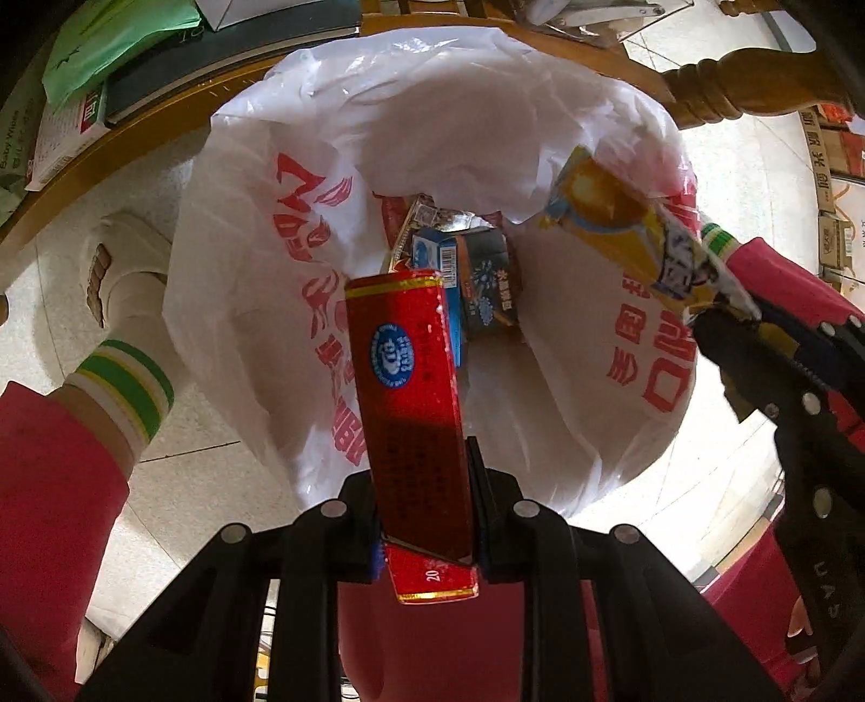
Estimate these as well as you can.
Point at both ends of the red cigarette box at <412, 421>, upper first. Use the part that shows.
<396, 272> and <433, 569>

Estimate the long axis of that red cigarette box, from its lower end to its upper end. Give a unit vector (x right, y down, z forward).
x=-0.11, y=-0.99, z=0.00

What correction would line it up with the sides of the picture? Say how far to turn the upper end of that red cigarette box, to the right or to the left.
turn it to the right by 7°

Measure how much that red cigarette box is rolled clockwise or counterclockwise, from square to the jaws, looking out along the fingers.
counterclockwise by 7°

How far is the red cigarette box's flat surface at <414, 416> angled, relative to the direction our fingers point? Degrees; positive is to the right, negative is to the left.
-4

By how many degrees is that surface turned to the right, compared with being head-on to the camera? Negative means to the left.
-6

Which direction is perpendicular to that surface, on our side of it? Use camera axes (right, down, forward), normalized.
x=-0.04, y=0.00, z=-1.00

